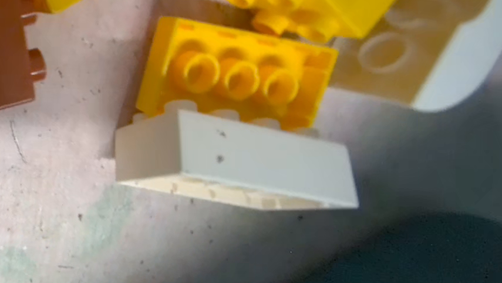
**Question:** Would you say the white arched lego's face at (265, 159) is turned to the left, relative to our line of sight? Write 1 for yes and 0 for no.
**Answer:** 0

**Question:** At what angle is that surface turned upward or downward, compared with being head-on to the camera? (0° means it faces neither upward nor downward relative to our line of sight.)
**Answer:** upward by 4 degrees

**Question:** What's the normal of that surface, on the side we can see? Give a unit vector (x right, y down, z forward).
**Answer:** [0.74, -0.08, -0.66]

